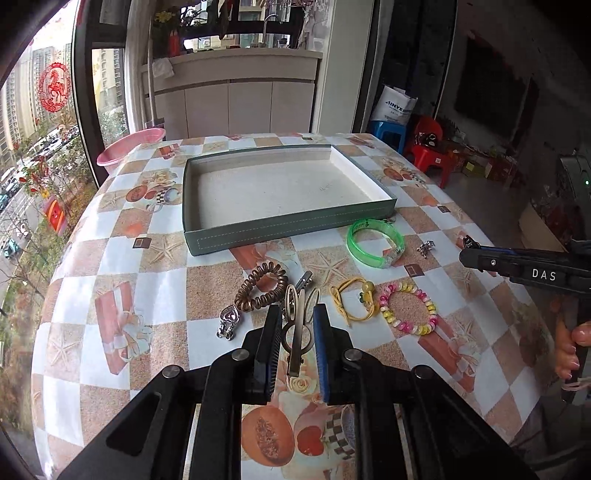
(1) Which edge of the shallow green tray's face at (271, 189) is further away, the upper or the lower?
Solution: Upper
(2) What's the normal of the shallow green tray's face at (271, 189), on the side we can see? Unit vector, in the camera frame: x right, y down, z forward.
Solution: (0.08, -0.72, -0.69)
